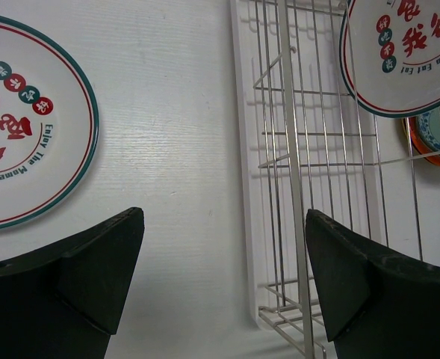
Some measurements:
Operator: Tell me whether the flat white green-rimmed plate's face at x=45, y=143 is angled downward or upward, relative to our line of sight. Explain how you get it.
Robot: Normal (right, down, forward): x=0.22, y=-0.09, z=-0.97
Result: Up.
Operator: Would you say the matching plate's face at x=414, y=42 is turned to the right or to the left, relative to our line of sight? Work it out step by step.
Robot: Normal (right, down, forward): x=-0.94, y=0.02, z=-0.33
Result: Left.
